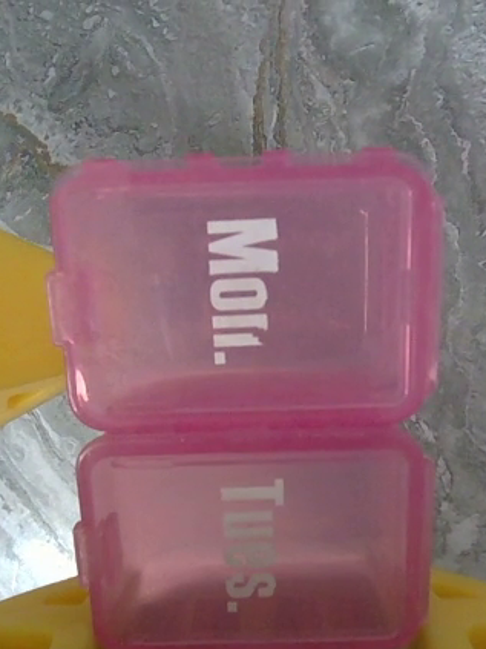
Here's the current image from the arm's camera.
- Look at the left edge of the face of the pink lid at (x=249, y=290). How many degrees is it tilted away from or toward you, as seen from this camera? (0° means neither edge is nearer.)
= away by 1 deg
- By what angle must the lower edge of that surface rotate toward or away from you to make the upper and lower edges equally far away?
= turn it toward me by 5 deg
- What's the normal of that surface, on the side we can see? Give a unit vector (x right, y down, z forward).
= (-0.04, 0.14, -0.99)
